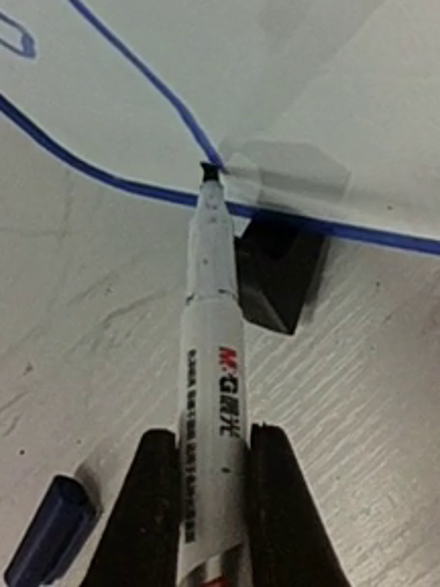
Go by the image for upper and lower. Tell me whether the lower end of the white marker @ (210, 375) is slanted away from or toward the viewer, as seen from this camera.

Toward

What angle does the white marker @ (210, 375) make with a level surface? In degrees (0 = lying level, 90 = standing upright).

27°

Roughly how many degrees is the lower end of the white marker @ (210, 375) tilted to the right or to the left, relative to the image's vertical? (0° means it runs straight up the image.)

0°

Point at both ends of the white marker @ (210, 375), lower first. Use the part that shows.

(211, 586) and (210, 166)

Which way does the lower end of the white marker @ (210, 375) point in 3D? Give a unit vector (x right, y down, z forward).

(0.01, 0.78, -0.63)

